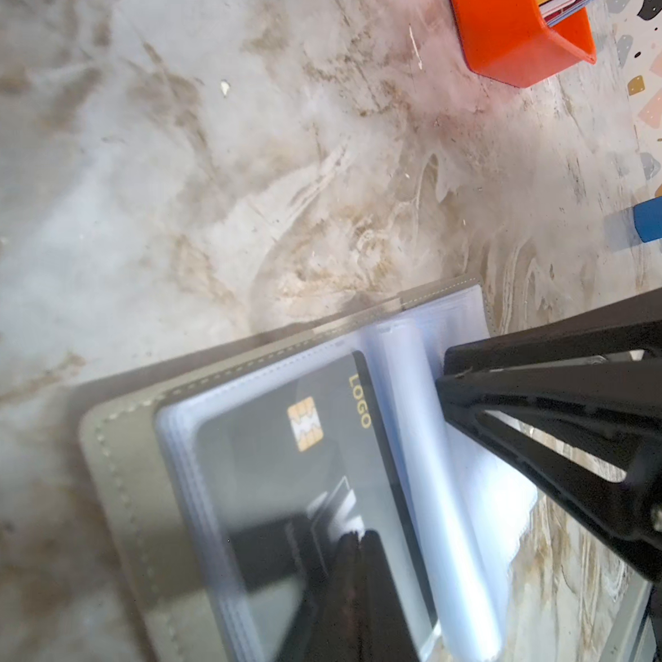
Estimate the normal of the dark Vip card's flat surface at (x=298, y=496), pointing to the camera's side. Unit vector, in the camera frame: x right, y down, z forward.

[0.62, -0.16, -0.76]

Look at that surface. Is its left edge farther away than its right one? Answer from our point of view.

nope

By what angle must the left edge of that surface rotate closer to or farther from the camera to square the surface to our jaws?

turn it farther from the camera by 42 degrees

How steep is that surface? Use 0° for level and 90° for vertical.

2 degrees

